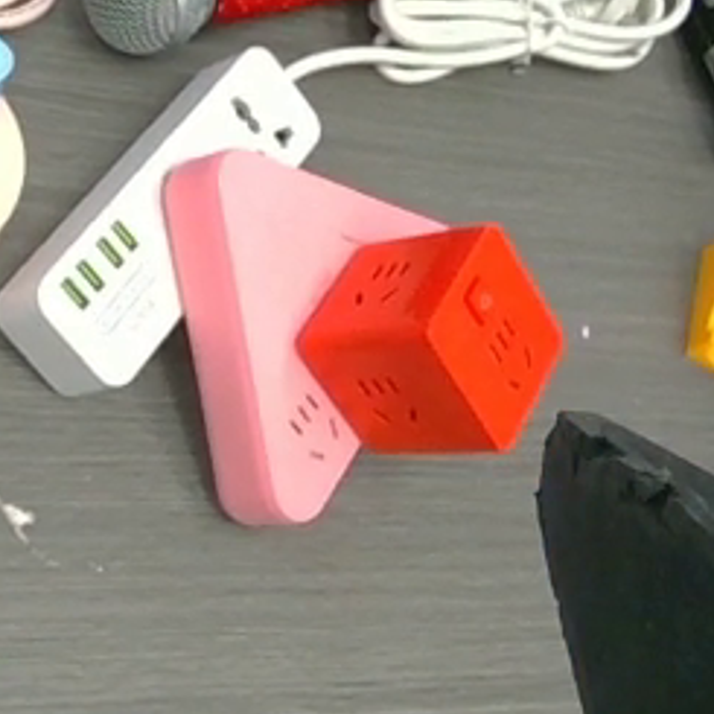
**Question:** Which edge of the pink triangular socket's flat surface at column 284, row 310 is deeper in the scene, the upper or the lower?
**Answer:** the upper edge

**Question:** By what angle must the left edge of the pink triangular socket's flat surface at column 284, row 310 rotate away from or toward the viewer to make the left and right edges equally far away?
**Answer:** turn it 42° away from the viewer

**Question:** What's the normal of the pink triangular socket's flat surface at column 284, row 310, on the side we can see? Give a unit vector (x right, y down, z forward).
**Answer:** [0.71, -0.10, -0.70]

